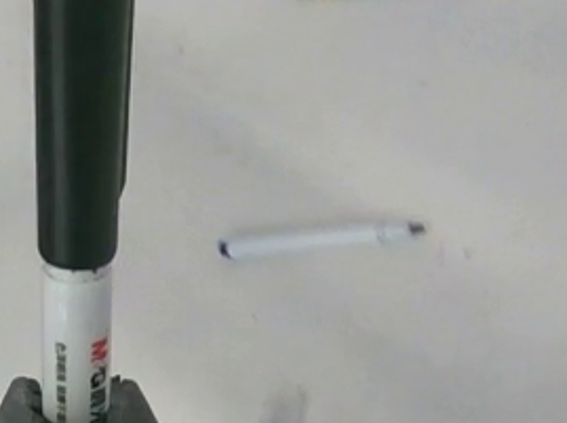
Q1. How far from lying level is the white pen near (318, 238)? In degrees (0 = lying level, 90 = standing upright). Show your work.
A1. Ends: left (218, 249); right (424, 228)
Axis, right to left (right, down, forward): x=-0.92, y=0.11, z=0.38
Up: x=-0.40, y=-0.41, z=-0.82
Result: 1 deg

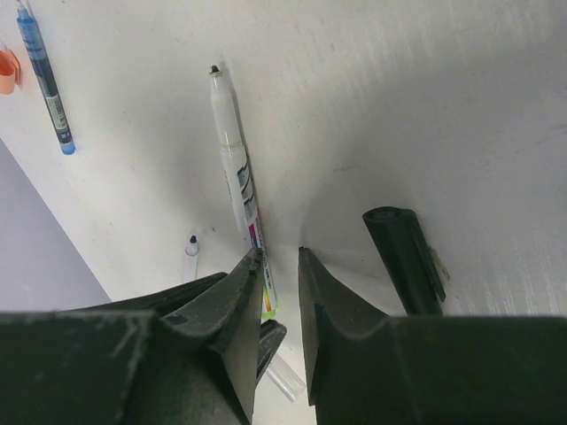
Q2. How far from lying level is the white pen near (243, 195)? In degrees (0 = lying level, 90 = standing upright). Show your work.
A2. Ends: lower (274, 316); upper (211, 66)
Axis, upper to lower (right, down, forward): x=0.16, y=0.84, z=0.52
Up: x=-0.64, y=0.48, z=-0.60
Result: 1 deg

